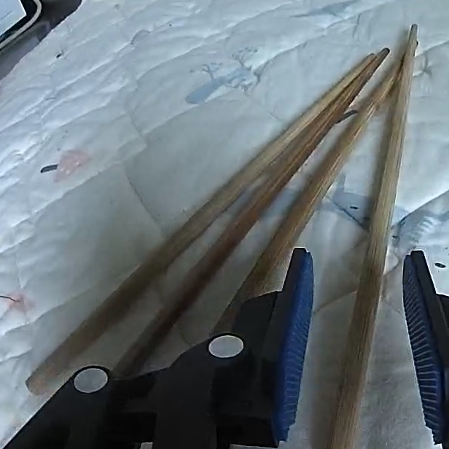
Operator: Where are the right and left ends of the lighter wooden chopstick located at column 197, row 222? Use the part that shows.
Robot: column 376, row 57 and column 31, row 392
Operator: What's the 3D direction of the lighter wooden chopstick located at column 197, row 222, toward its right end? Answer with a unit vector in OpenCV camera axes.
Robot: [0.69, -0.68, 0.25]
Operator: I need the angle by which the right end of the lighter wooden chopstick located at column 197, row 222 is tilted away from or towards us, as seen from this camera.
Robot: 16° away from us
